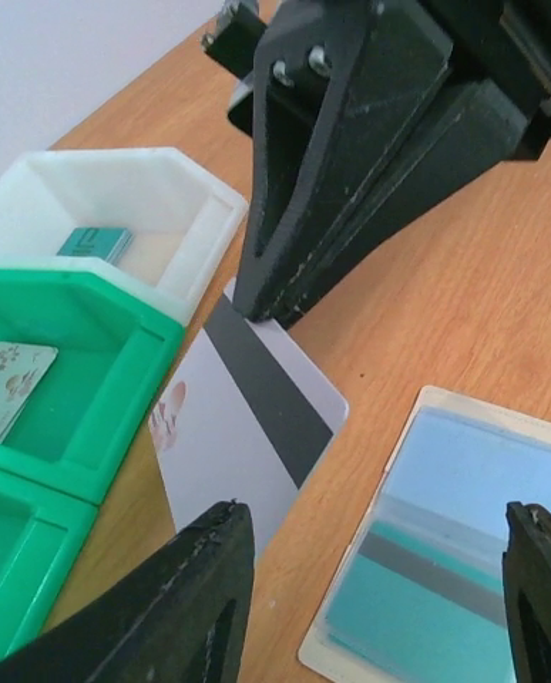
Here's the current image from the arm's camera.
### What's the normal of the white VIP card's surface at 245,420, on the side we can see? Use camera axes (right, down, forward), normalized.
x=-0.80, y=-0.36, z=-0.48

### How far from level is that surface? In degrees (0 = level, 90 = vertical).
35°.

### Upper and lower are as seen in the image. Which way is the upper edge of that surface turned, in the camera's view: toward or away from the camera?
Away.

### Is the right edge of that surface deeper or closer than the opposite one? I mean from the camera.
Closer.

